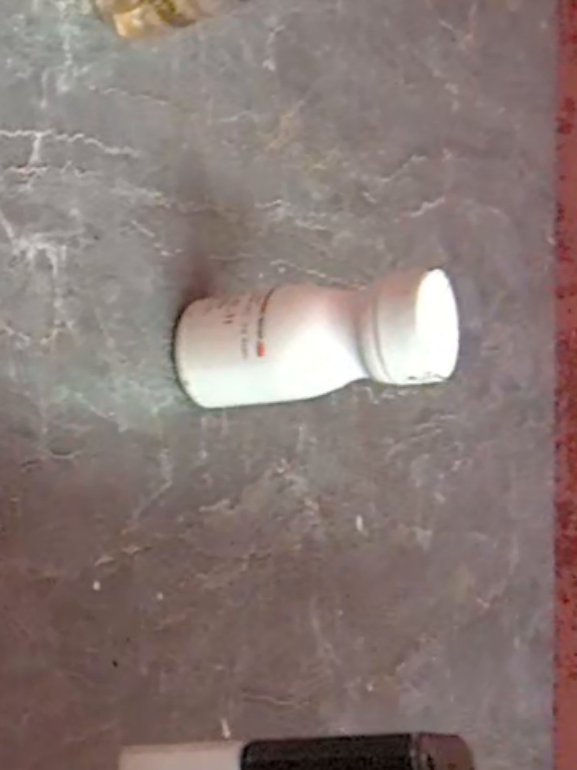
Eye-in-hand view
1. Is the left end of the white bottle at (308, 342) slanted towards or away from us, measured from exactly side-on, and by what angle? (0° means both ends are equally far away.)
away from us by 20°
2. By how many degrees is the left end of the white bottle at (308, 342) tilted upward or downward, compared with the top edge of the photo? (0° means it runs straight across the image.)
downward by 8°
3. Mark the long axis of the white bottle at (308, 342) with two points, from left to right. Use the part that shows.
(175, 361) and (458, 322)
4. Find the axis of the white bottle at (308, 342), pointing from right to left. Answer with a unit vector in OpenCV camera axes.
(-0.93, 0.10, 0.35)
